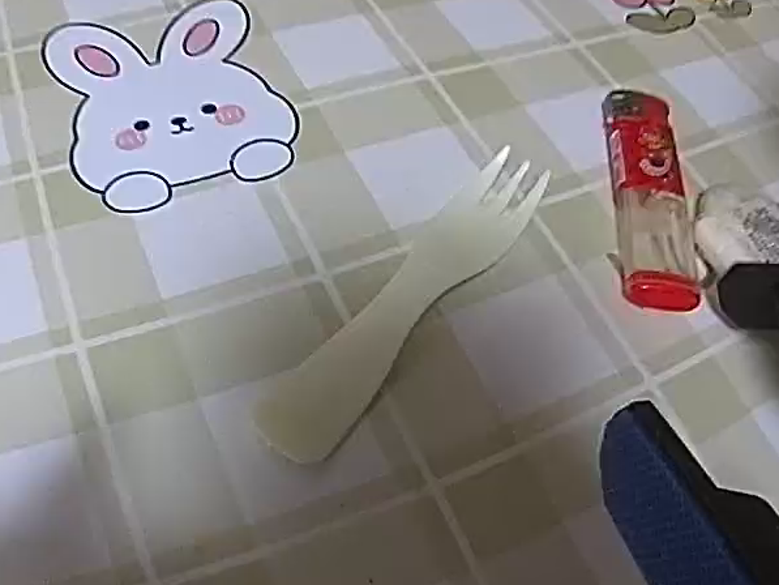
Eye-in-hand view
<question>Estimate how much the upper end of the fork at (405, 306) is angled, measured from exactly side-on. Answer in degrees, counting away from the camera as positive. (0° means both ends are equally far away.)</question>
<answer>35</answer>
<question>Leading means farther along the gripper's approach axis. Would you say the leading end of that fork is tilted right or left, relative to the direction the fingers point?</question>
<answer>Right</answer>
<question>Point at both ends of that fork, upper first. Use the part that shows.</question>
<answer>(532, 160) and (272, 447)</answer>
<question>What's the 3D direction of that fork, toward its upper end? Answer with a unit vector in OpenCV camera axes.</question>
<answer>[0.58, -0.62, 0.54]</answer>
